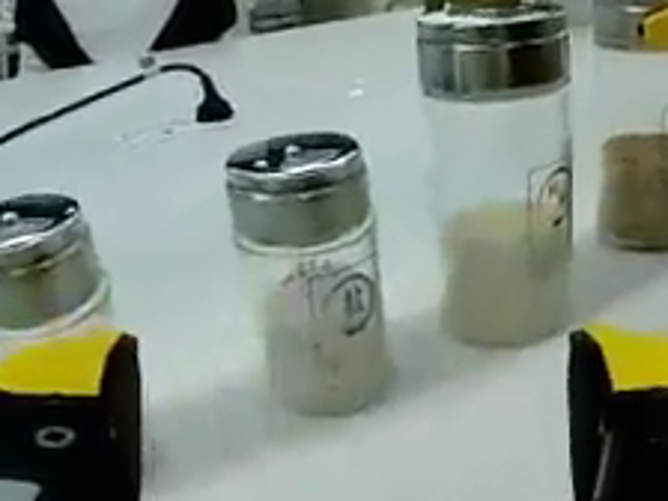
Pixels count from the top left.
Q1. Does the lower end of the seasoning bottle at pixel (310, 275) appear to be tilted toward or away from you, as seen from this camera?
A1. away

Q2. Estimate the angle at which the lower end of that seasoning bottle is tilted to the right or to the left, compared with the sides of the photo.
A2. 8 degrees right

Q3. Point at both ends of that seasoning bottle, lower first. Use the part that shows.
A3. (332, 415) and (291, 134)

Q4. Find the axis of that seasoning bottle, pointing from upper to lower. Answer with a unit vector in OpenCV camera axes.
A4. (0.11, 0.90, 0.42)

